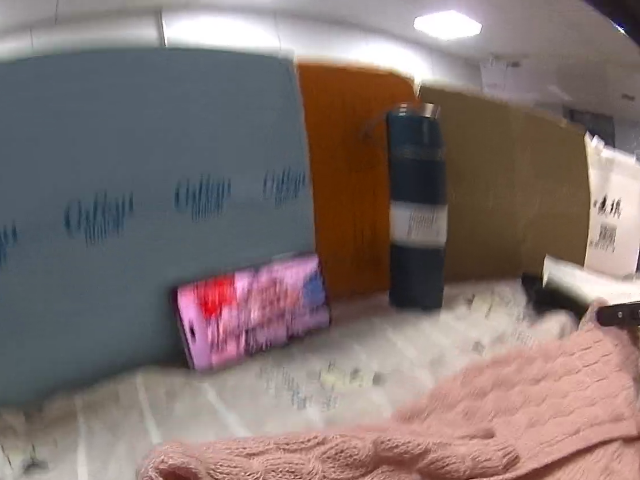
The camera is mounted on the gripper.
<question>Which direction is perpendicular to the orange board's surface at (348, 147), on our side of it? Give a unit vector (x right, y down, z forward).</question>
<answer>x=0.35, y=0.23, z=-0.91</answer>
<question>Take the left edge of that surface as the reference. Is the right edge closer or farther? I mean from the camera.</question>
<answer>farther</answer>
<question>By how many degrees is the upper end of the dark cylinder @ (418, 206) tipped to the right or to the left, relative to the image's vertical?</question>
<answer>0°</answer>
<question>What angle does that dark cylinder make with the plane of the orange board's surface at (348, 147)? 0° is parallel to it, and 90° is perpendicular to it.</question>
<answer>3°</answer>
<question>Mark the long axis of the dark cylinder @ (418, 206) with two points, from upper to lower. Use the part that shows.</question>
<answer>(414, 103) and (413, 309)</answer>
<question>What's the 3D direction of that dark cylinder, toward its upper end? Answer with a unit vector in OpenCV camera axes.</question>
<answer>x=0.00, y=-0.98, z=-0.18</answer>
